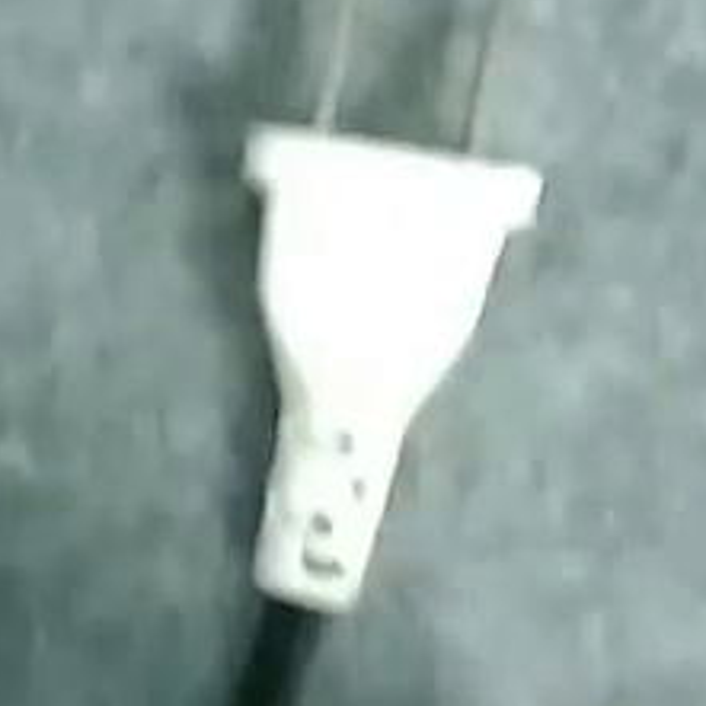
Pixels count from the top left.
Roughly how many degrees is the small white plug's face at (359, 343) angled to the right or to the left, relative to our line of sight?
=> 4 deg right
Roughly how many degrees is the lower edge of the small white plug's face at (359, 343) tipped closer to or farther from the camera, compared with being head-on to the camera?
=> 0 deg
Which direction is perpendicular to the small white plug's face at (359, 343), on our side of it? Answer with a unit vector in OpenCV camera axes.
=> [0.07, 0.00, -1.00]
